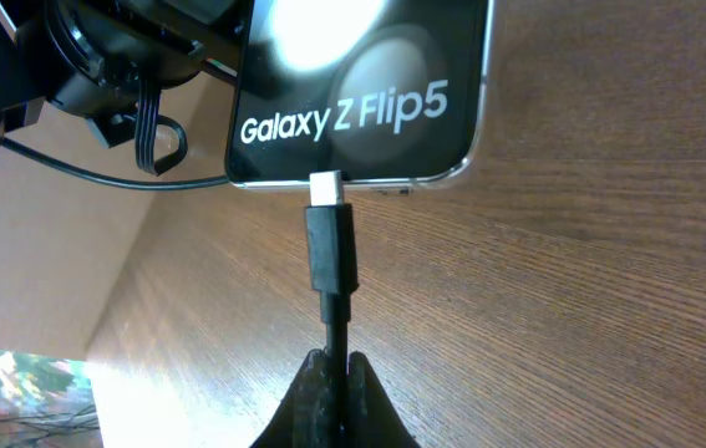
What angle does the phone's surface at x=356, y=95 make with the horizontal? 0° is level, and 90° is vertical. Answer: 16°
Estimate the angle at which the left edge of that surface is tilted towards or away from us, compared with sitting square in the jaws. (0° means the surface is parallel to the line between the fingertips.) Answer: Away by 37°
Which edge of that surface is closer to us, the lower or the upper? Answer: Lower
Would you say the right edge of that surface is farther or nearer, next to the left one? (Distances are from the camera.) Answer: Nearer
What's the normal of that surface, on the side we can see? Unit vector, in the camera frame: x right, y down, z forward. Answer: x=-0.59, y=-0.13, z=-0.80
